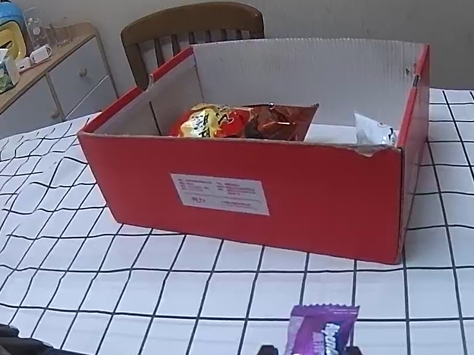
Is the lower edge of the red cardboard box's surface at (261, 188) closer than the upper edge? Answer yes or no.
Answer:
No.
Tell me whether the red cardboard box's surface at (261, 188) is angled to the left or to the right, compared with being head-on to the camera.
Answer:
Left.
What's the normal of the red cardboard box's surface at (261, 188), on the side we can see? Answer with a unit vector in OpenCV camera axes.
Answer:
x=-0.40, y=0.63, z=-0.66
